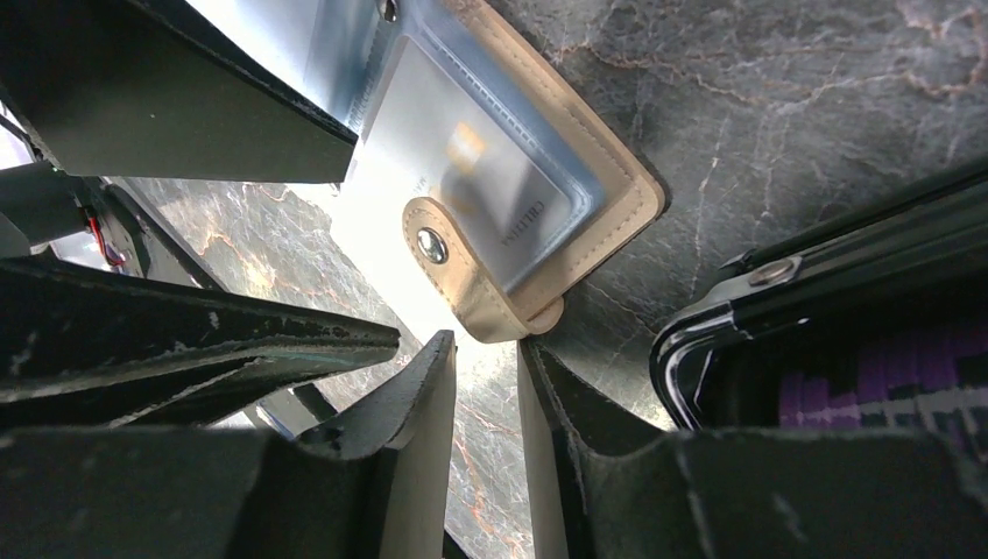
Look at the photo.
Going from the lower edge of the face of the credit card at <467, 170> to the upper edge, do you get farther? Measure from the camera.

Nope.

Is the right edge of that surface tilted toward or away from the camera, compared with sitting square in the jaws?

Toward.

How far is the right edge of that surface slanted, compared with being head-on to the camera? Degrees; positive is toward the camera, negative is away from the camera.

37

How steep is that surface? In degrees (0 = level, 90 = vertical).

9°.

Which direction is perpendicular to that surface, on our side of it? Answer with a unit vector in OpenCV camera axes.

(-0.56, 0.34, -0.76)

